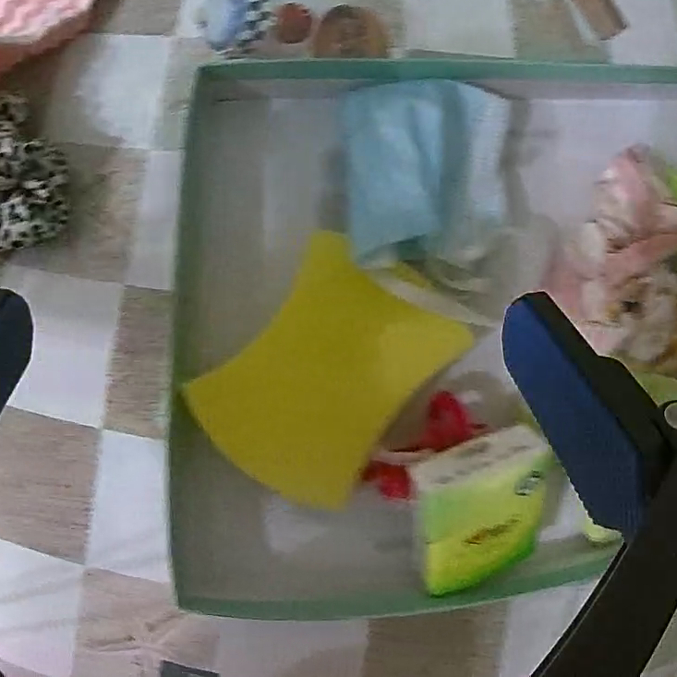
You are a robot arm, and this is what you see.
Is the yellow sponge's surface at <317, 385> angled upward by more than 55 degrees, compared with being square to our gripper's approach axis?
No.
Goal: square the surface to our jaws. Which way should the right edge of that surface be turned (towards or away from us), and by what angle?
Turn it away from us by 4 degrees.
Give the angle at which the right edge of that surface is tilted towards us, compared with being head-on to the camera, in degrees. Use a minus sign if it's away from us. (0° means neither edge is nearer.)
-1
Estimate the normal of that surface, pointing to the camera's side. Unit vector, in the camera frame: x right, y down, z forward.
(0.06, -0.02, -1.00)
